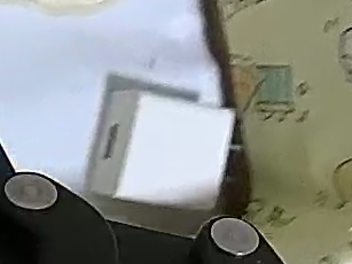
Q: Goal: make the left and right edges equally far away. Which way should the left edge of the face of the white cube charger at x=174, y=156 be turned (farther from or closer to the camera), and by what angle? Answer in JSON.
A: {"turn": "farther", "degrees": 31}
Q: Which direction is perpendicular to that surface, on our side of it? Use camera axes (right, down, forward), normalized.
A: (0.52, 0.02, -0.85)
